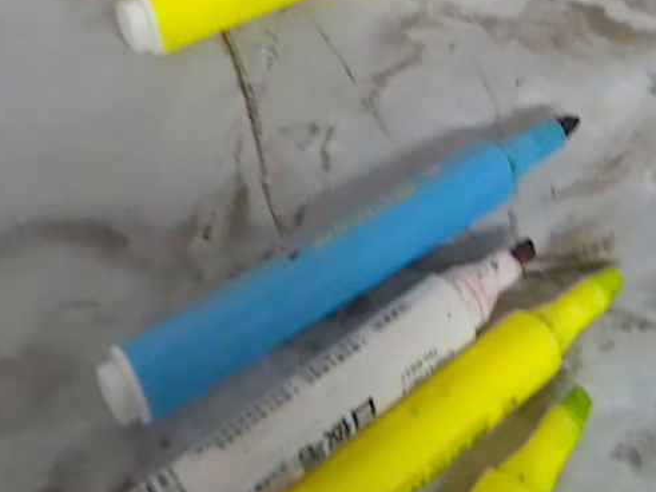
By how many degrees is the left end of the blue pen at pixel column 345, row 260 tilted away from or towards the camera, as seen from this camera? Towards by 21°
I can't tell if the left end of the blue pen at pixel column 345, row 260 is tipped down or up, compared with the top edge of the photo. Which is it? Down
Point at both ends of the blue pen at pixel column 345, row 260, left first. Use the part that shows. column 107, row 404 and column 577, row 120
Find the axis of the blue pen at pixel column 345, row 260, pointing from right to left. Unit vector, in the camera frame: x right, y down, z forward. x=-0.83, y=0.45, z=-0.32
